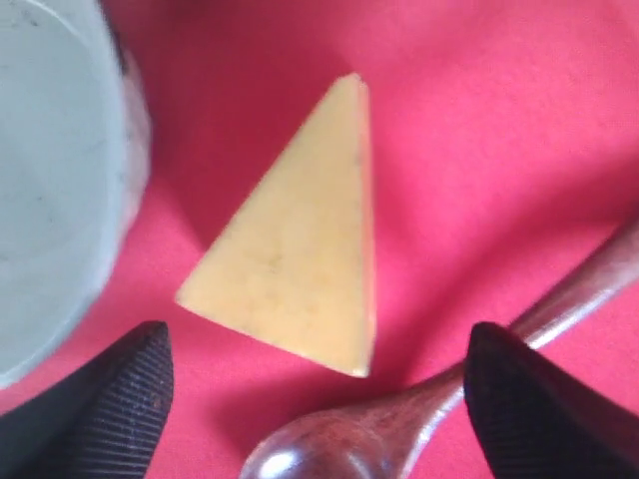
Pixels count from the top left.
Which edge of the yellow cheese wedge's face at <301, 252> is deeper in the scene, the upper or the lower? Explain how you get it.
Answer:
Normal (right, down, forward): [-0.17, 0.20, -0.96]
Result: Lower
